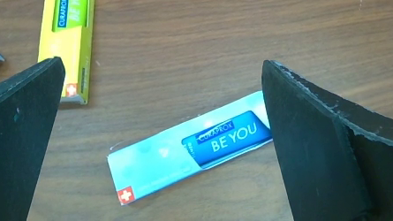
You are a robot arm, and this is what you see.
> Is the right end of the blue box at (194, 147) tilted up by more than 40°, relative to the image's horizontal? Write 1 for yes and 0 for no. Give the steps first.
Ends: right (272, 113); left (113, 182)
Result: 0
